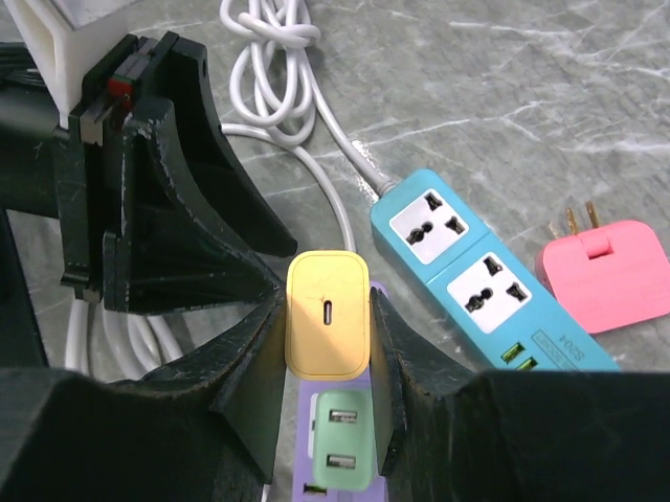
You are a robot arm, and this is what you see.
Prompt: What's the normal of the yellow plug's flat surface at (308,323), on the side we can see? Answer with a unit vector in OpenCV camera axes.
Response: [-0.07, -0.30, -0.95]

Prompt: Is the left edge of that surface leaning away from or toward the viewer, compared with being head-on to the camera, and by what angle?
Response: 8 deg away

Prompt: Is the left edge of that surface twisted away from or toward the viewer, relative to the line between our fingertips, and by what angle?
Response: 2 deg away

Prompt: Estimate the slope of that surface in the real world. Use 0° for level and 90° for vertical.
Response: 7 deg

